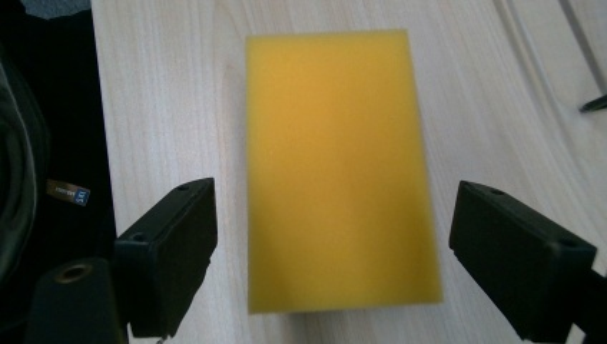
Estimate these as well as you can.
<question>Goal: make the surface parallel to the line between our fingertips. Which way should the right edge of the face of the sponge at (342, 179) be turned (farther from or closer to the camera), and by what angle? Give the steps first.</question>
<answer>Normal (right, down, forward): x=-0.02, y=-0.18, z=-0.98
Line between the fingertips: x=1.00, y=0.01, z=0.01
Result: turn it 2 degrees farther from the camera</answer>
